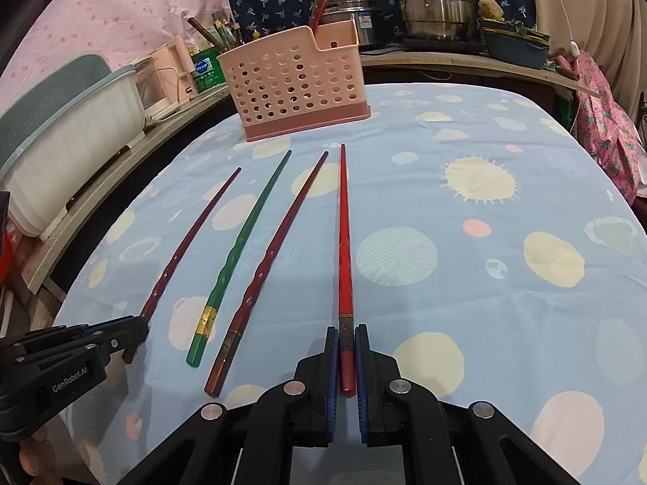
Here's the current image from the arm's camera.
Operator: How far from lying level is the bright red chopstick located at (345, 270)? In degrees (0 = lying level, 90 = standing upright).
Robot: 2°
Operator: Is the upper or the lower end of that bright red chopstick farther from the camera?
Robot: upper
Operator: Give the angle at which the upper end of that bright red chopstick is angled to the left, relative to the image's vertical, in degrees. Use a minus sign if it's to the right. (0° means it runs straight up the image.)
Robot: 1
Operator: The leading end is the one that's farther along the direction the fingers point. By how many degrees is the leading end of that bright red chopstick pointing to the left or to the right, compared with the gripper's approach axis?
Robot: 2° left
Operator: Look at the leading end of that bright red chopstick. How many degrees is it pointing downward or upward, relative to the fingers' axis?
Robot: 34° up
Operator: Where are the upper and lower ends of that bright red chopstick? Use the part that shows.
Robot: (342, 144) and (348, 397)
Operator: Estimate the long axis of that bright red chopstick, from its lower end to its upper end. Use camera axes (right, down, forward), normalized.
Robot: [0.04, -0.69, 0.72]
